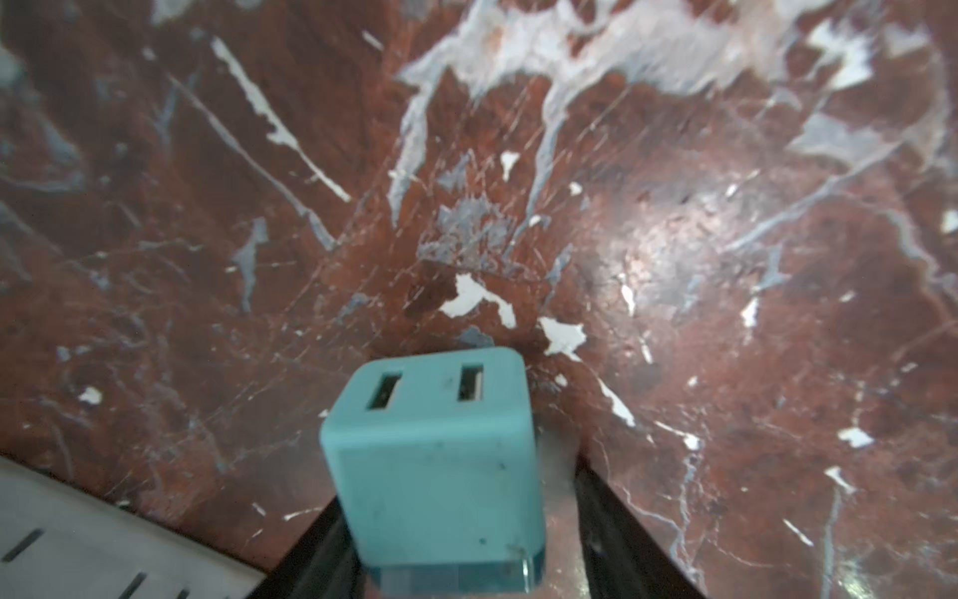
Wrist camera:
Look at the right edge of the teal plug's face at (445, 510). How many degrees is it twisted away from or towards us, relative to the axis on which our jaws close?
4 degrees towards us

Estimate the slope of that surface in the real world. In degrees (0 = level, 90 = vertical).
4 degrees

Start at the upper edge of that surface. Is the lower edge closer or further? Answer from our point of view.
Further

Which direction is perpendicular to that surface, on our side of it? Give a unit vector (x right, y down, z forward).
[-0.05, 0.35, -0.94]

